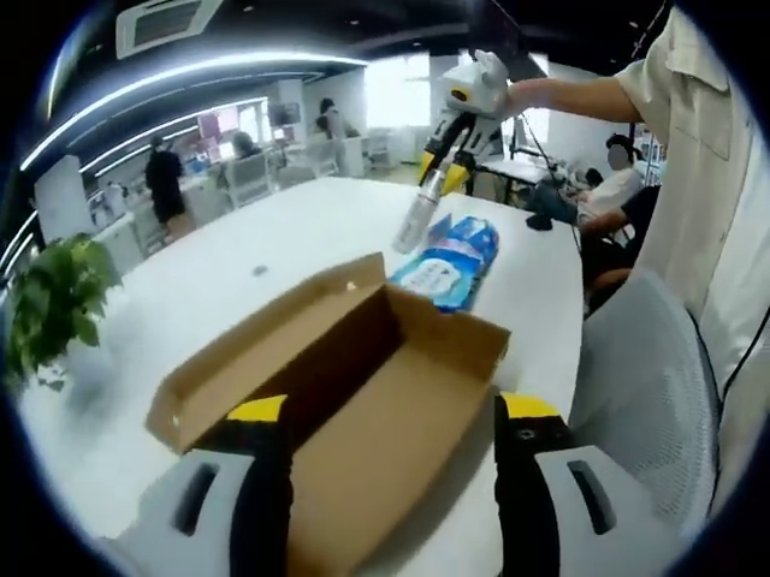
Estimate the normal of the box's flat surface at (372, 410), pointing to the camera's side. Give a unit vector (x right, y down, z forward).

x=-0.01, y=-0.78, z=-0.63

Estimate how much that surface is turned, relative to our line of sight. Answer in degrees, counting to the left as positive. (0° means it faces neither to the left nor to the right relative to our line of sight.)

4

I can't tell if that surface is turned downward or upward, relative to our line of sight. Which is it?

up

